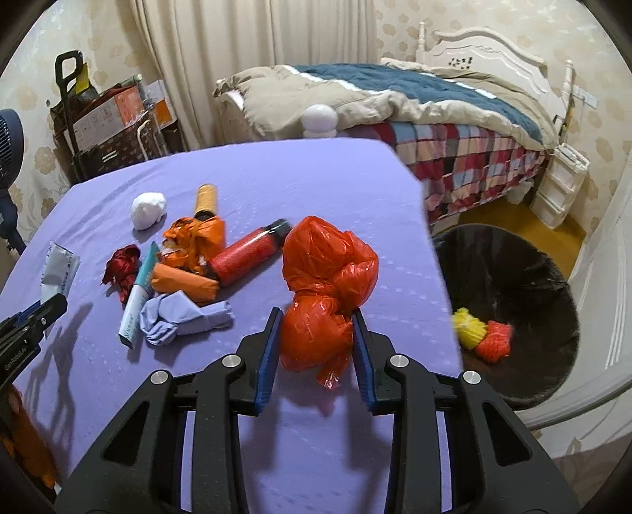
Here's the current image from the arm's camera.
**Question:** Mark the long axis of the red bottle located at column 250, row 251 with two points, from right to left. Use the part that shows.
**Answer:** column 290, row 224 and column 211, row 278

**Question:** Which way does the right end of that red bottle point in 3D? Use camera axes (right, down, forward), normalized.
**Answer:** (0.71, -0.55, 0.45)

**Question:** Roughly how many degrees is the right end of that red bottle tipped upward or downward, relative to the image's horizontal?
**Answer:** Up by 34°

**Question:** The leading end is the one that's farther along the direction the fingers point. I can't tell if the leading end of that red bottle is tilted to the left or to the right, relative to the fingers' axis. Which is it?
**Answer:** Right

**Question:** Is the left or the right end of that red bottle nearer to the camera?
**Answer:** Left

